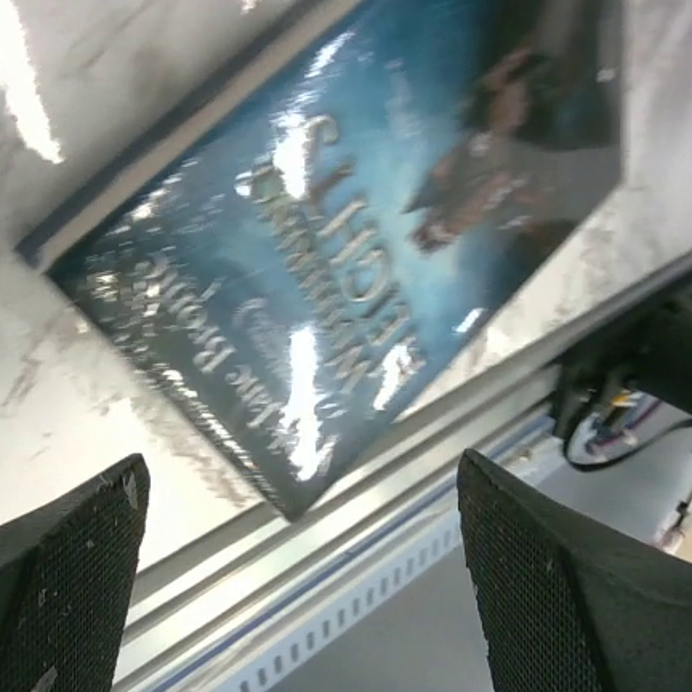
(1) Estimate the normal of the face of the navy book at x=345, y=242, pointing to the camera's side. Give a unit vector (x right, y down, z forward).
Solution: x=0.65, y=0.42, z=-0.63
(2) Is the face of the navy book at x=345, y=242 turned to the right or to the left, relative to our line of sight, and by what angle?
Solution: 43 deg right
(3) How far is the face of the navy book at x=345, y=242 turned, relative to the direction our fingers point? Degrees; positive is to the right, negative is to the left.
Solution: 39
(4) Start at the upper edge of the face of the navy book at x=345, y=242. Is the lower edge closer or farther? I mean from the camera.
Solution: farther
